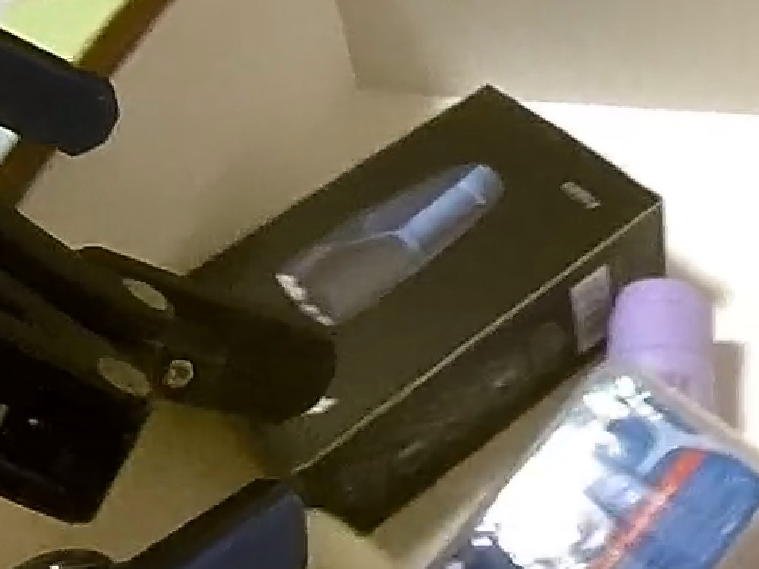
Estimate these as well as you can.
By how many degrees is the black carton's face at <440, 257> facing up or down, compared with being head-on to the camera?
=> 42 deg up
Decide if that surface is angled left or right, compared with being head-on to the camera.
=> left
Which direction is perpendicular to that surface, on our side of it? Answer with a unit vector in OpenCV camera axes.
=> (-0.21, -0.64, -0.73)
